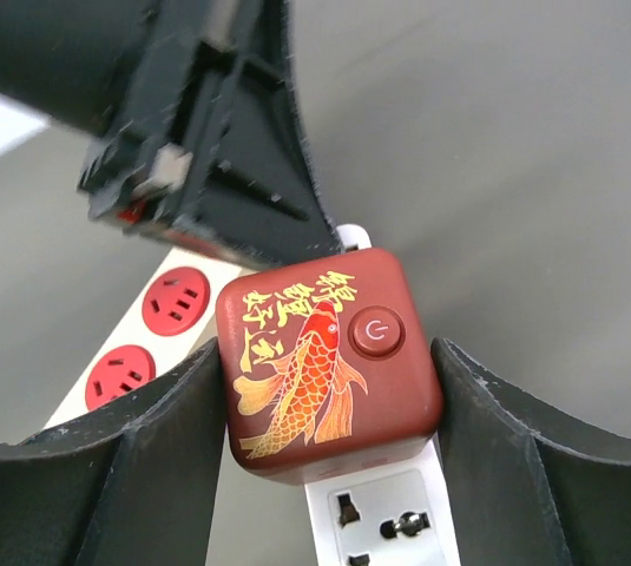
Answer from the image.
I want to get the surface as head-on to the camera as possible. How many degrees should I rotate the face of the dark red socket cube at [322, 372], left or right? turn it right by 3 deg
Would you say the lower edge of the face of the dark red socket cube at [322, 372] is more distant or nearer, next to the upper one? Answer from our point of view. nearer
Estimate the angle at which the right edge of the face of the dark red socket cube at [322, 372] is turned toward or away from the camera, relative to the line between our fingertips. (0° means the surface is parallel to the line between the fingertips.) toward by 1 deg
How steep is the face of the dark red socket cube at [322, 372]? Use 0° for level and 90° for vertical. 15 deg
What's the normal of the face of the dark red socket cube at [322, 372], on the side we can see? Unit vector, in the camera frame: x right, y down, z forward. x=-0.07, y=-0.36, z=-0.93
